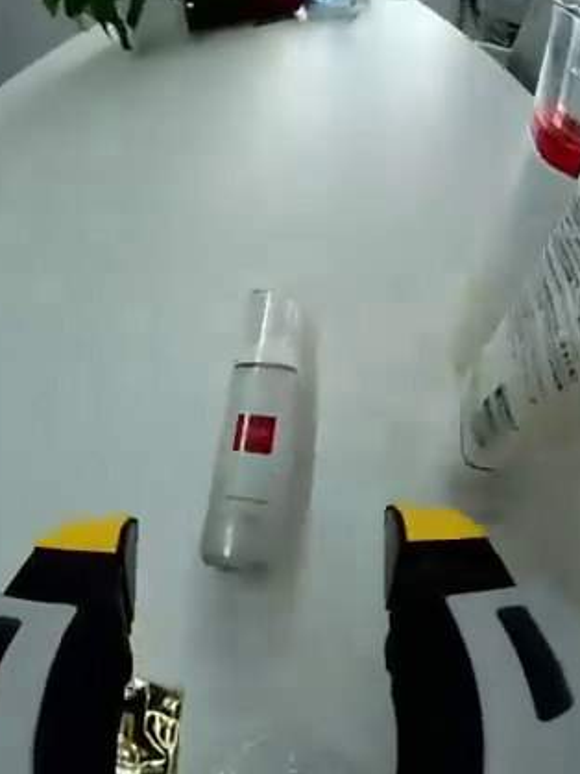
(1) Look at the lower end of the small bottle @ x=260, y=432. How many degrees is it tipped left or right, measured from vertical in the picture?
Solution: 7 degrees left.
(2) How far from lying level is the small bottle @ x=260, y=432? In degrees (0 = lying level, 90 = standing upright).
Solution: 0 degrees.
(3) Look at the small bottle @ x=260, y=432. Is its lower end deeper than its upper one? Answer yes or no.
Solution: No.
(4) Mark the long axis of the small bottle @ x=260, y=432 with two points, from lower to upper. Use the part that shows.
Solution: x=241, y=571 and x=277, y=291
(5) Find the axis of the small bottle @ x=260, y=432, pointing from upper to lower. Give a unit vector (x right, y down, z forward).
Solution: x=-0.08, y=0.91, z=-0.41
